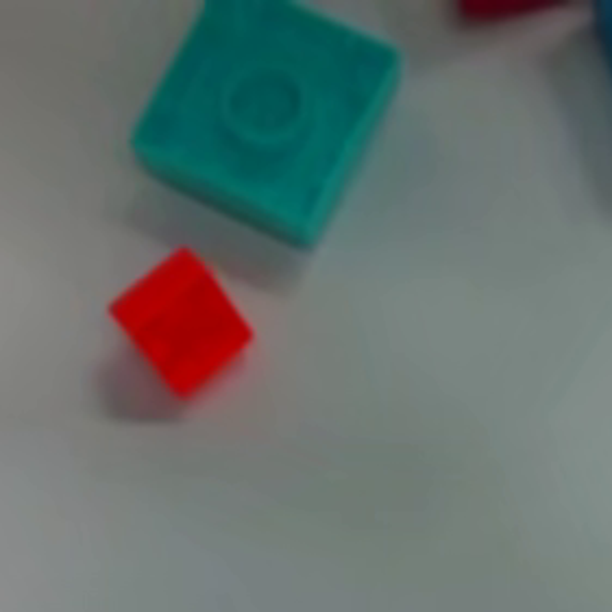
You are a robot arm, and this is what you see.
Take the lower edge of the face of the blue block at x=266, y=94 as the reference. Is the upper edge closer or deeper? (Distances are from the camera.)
Deeper
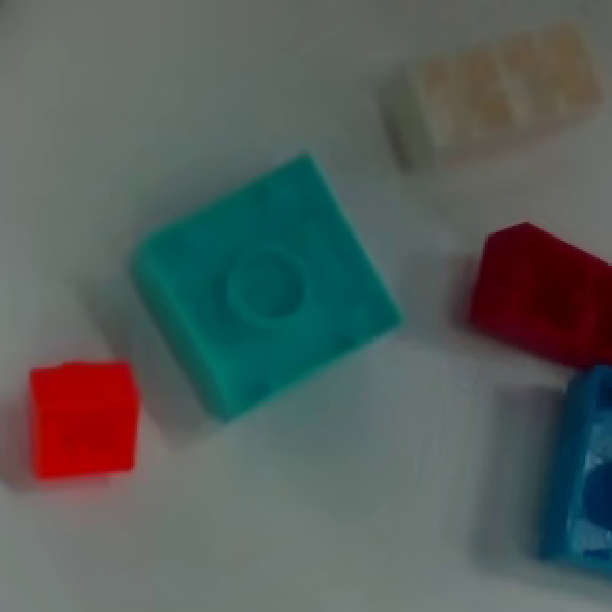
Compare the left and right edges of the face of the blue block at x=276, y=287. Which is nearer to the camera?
Left
